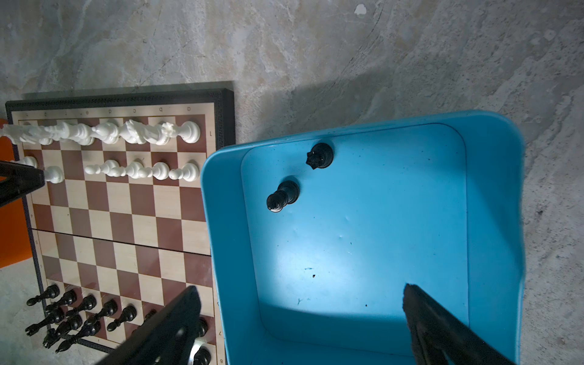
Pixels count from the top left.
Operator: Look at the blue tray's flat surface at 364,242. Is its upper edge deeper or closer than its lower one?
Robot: Closer.
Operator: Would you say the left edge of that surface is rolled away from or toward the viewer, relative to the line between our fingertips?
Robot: Away.
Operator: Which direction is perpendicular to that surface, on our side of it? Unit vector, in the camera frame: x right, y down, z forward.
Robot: x=-0.27, y=0.15, z=-0.95
